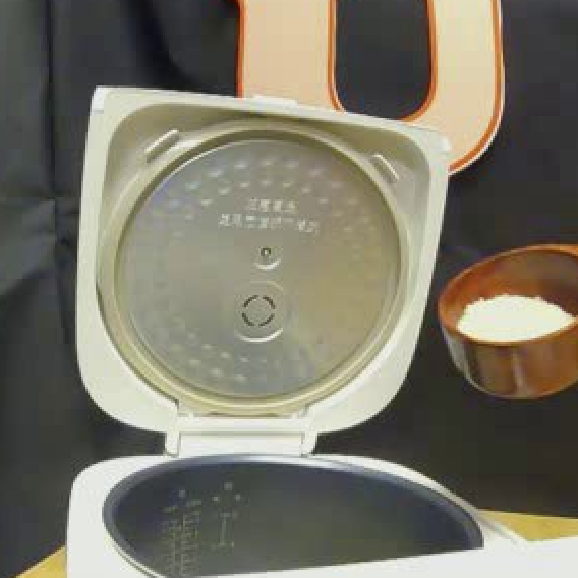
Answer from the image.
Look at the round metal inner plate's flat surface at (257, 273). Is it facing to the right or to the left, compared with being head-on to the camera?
to the right
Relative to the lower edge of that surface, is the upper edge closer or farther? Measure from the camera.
closer
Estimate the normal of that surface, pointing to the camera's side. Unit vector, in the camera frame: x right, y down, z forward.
(0.33, 0.26, -0.91)
